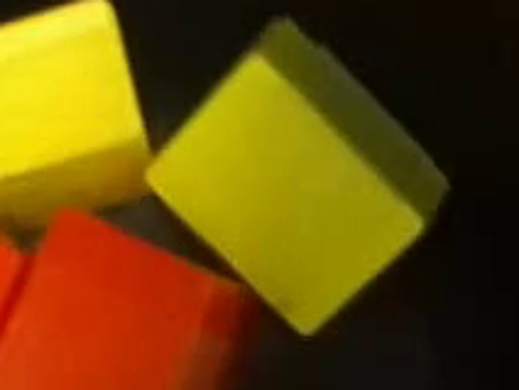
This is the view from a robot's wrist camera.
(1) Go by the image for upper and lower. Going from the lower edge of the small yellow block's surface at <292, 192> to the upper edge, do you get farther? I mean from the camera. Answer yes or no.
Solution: no
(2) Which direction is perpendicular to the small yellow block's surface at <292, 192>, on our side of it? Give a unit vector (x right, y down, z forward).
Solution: [-0.11, 0.32, -0.94]
